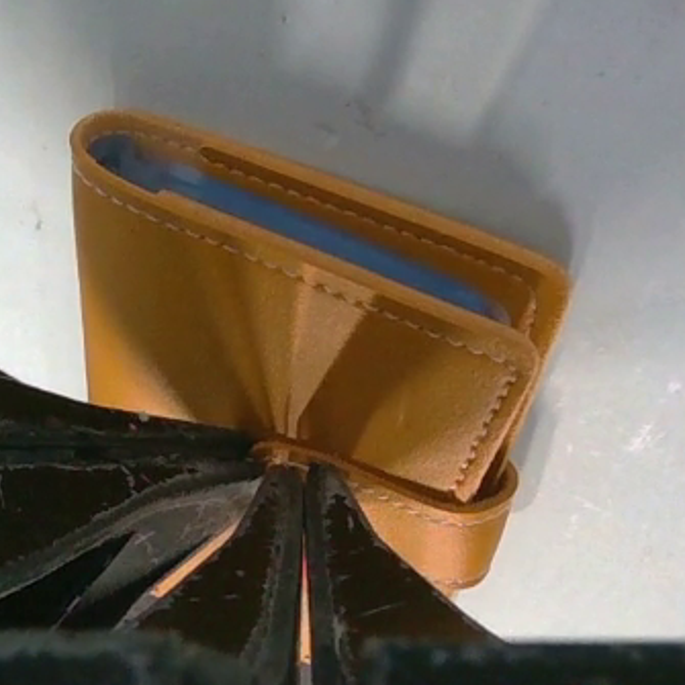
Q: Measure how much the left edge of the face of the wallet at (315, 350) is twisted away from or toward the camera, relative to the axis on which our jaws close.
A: 23 deg away
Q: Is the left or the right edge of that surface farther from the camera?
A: left
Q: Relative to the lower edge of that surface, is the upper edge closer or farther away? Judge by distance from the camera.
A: closer
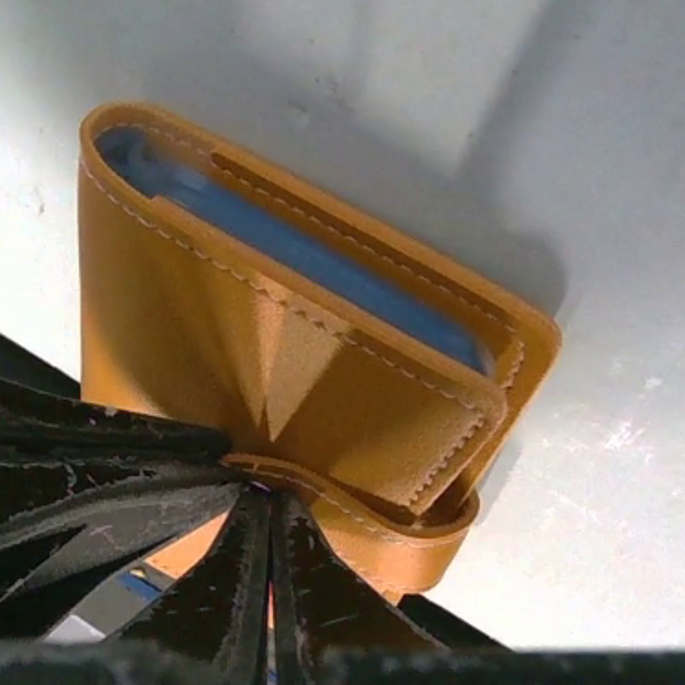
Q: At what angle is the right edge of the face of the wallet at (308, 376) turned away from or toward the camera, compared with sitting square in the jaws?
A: 26 deg toward
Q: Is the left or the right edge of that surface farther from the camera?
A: left
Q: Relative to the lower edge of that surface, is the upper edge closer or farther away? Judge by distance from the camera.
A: closer
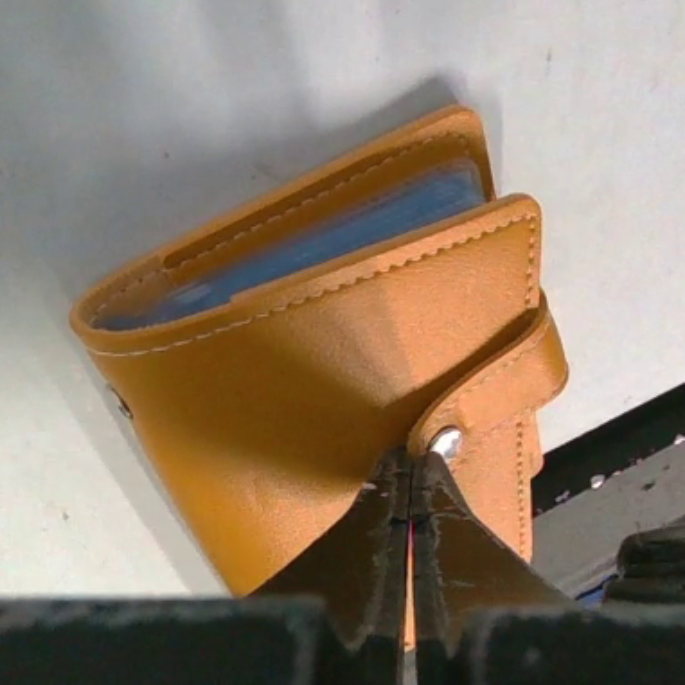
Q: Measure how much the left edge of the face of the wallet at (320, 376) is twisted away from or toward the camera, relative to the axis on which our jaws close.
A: 27 deg toward
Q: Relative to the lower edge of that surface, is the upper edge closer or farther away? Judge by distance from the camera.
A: closer
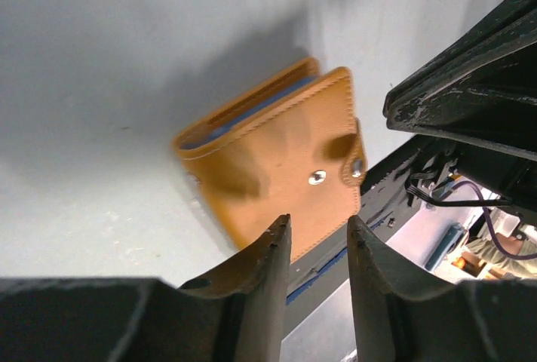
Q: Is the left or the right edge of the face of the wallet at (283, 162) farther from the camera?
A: right
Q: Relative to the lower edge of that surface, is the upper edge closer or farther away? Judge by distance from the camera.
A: closer
